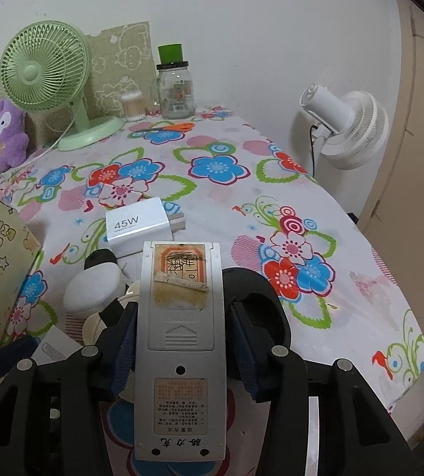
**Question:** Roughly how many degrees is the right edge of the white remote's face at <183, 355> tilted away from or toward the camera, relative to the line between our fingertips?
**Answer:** 0 degrees

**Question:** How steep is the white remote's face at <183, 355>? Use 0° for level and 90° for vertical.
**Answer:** 11 degrees

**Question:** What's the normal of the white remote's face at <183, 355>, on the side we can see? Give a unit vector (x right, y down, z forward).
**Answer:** (0.10, -0.57, -0.82)

